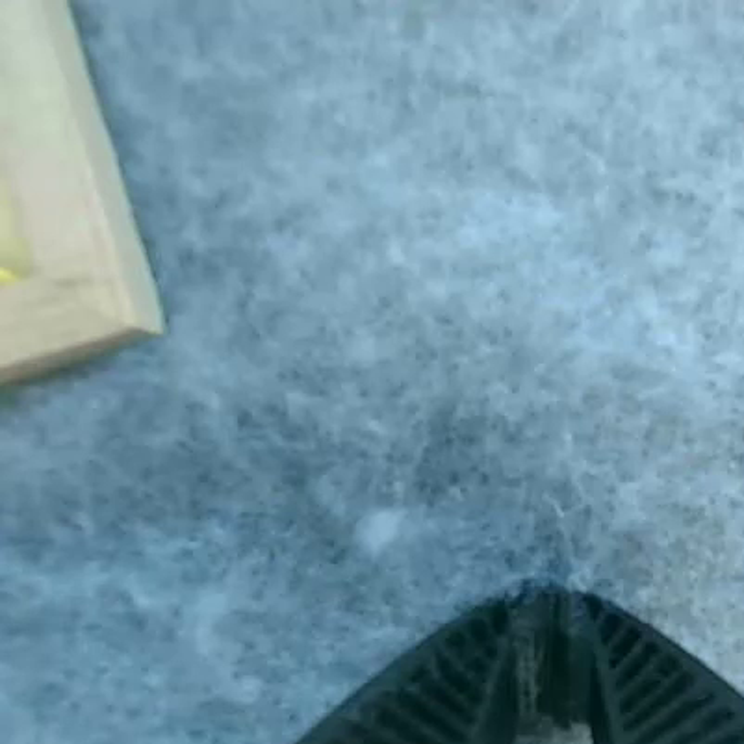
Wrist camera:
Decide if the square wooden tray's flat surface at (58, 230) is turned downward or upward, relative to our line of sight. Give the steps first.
Normal (right, down, forward): [-0.10, -0.08, -0.99]
Result: Upward.
